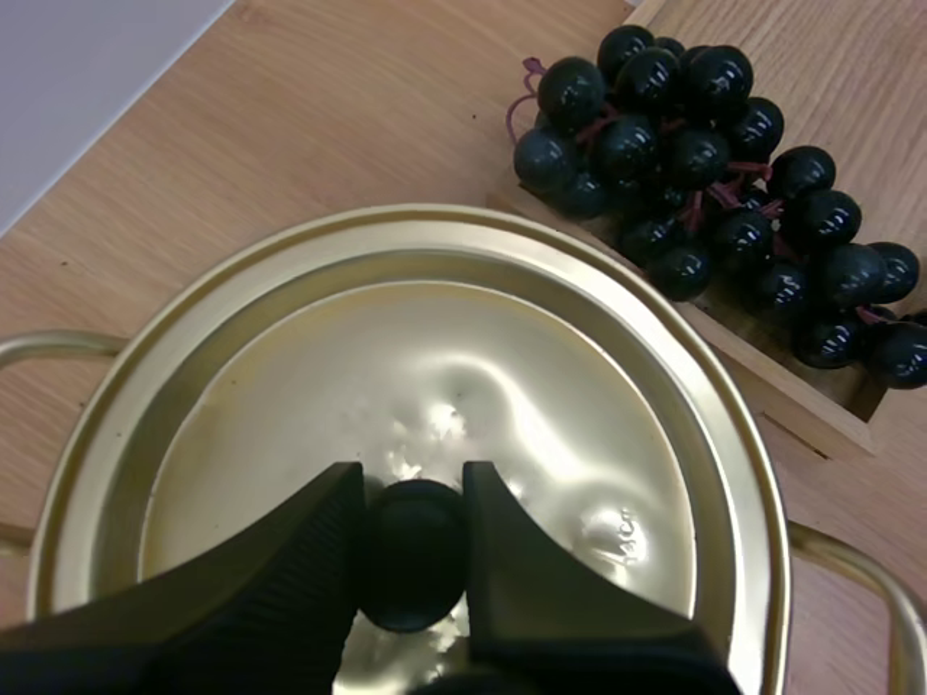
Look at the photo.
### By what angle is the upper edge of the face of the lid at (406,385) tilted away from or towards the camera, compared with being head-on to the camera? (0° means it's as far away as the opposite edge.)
7 degrees away

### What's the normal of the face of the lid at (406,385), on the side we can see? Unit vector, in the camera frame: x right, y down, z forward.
(0.02, -0.19, -0.98)

